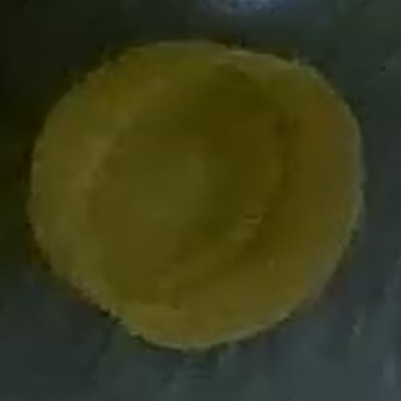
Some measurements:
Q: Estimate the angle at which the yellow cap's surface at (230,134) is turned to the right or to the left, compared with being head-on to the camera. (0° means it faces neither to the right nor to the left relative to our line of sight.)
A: right by 22 deg
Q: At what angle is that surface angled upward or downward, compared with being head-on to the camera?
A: down by 13 deg
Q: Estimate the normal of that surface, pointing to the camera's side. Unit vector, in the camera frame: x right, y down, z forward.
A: (0.34, 0.25, -0.91)
